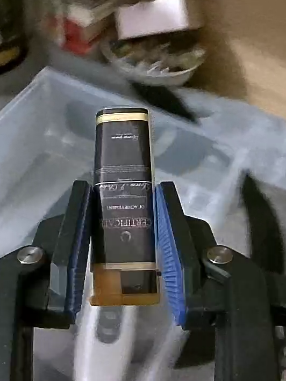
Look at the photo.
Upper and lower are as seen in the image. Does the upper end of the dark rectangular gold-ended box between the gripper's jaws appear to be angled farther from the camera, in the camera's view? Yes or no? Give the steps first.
Ends: upper (x=123, y=108); lower (x=126, y=305)
Axis, lower to upper (right, down, forward): x=-0.04, y=-0.95, z=0.32
Result: Yes

